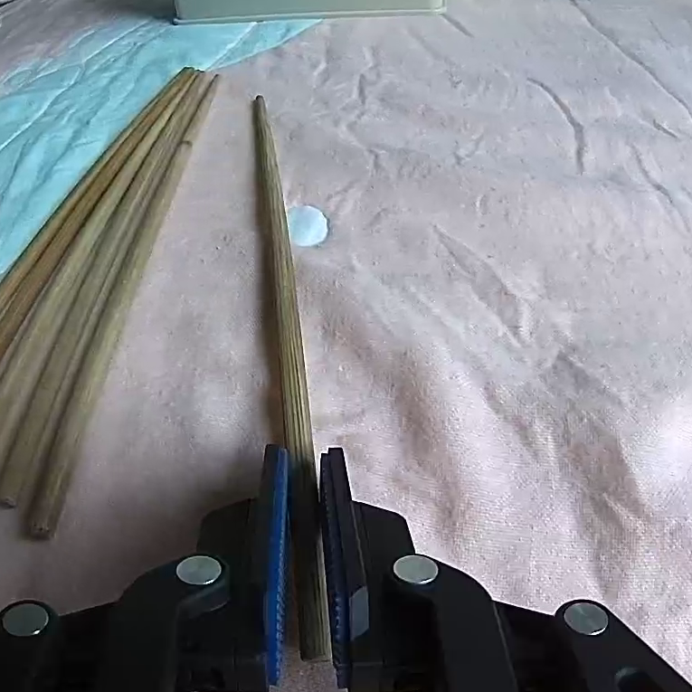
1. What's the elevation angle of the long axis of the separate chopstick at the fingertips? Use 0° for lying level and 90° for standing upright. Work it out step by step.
Ends: upper (263, 95); lower (322, 659)
Axis, lower to upper (right, down, forward): (-0.14, -0.80, 0.59)
Up: (-0.06, -0.59, -0.80)
Result: 0°
